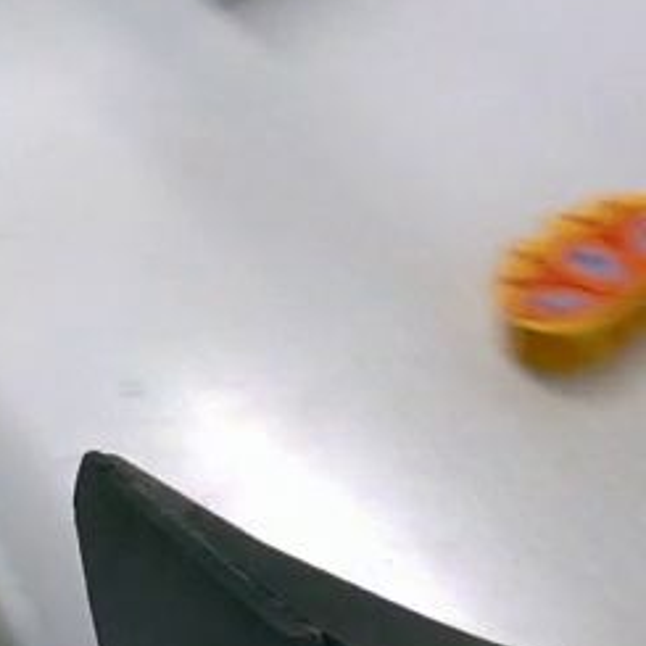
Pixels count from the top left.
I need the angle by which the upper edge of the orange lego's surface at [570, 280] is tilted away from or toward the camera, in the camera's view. Away from the camera by 30 deg.
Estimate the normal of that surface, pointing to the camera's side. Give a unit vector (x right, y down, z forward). [-0.16, -0.47, -0.87]
